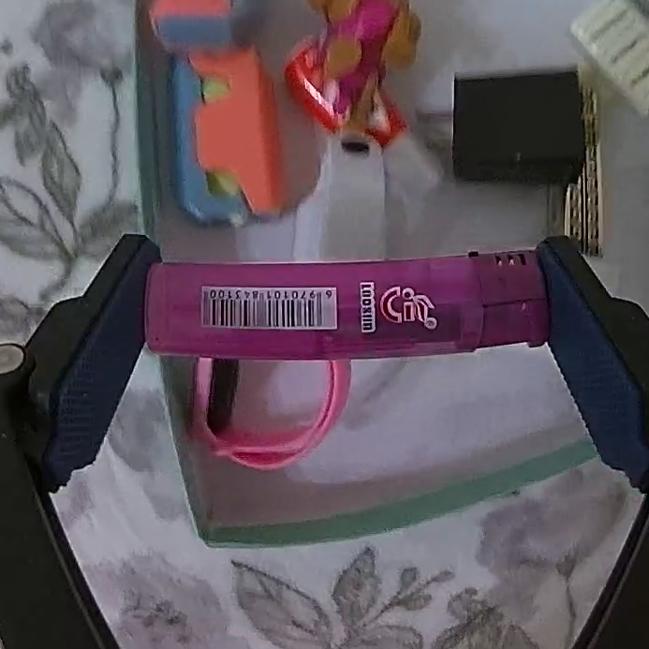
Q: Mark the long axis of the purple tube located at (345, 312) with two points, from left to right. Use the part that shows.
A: (145, 310) and (545, 296)
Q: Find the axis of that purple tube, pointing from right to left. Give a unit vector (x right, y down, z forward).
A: x=-1.00, y=0.03, z=-0.02
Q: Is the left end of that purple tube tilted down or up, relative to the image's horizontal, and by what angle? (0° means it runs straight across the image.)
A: 2 degrees down
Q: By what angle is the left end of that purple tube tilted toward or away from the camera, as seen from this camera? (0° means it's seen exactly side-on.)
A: 4 degrees toward the camera
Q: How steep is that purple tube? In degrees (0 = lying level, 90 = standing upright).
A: 6 degrees
